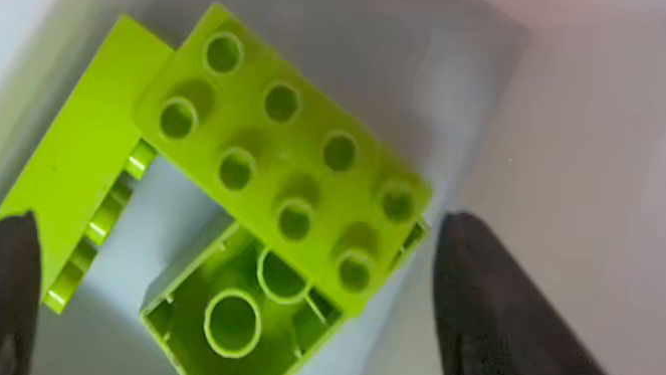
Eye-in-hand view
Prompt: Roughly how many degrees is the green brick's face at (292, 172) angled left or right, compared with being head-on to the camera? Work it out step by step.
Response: Normal (right, down, forward): [0.20, 0.25, -0.95]
Result: 9° right.

